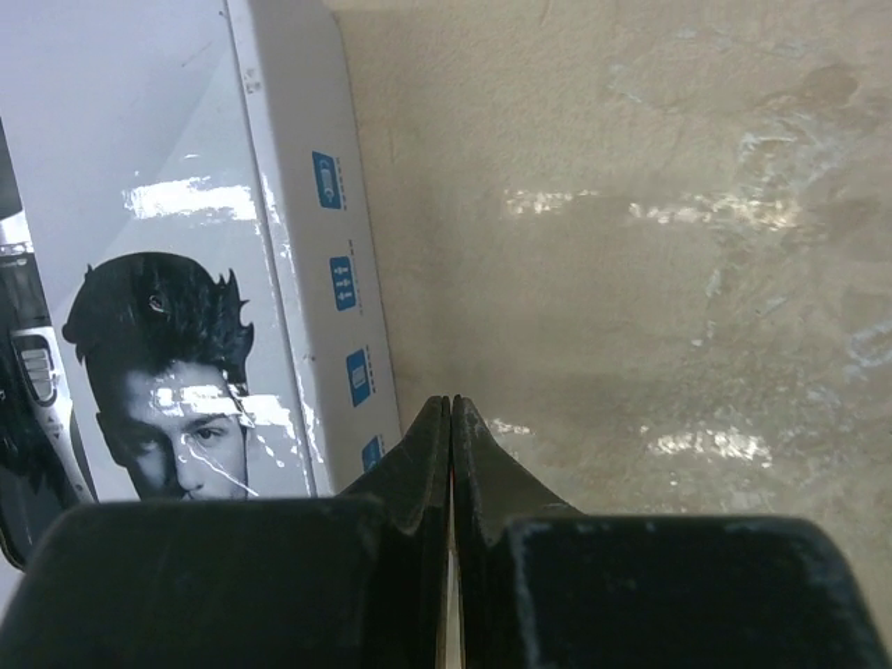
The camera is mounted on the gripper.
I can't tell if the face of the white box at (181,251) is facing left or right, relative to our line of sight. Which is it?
left
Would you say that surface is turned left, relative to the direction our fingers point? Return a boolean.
true
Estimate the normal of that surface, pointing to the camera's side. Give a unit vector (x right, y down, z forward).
(-0.22, 0.17, -0.96)
